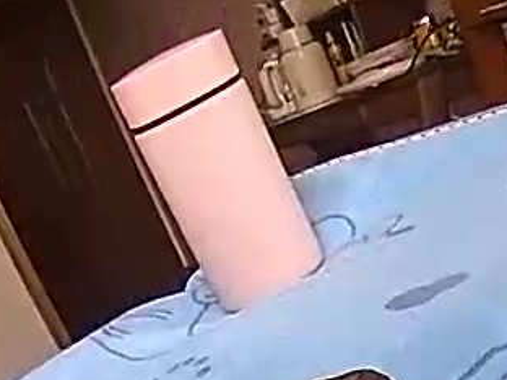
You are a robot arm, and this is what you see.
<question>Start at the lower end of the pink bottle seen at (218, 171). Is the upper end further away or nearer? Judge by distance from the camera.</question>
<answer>nearer</answer>
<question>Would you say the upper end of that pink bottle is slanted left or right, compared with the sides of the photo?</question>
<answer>left</answer>
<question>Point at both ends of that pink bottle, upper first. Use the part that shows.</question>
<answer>(160, 54) and (279, 288)</answer>
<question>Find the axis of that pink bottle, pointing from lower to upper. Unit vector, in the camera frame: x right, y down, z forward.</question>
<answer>x=-0.45, y=-0.87, z=-0.21</answer>
